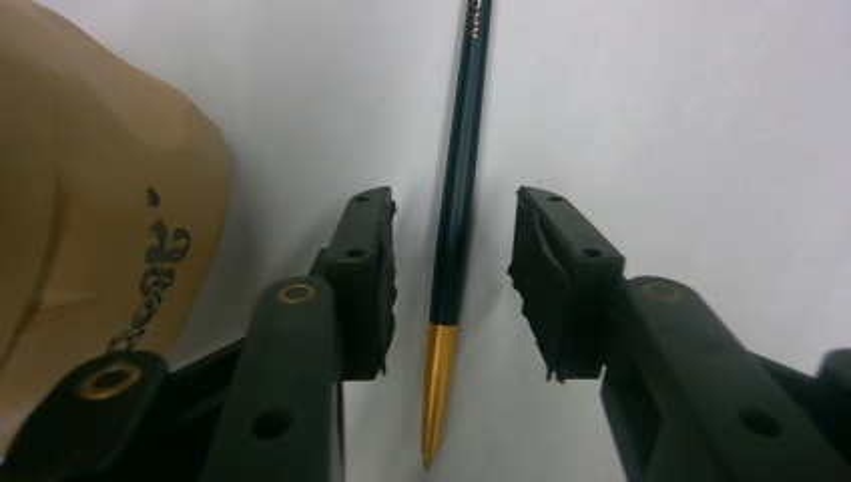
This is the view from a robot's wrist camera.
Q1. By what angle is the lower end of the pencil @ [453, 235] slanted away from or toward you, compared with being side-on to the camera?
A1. Away from me by 1 degree.

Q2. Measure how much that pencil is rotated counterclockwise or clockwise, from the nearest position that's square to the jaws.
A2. Clockwise by 7 degrees.

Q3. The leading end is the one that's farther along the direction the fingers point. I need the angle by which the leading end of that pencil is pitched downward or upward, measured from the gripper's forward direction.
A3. Upward by 74 degrees.

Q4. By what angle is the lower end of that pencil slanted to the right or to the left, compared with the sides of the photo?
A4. To the left by 7 degrees.

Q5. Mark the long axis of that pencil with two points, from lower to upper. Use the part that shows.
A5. [426, 466] and [480, 0]

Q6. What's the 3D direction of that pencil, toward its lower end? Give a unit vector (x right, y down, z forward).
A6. x=-0.11, y=0.99, z=0.03

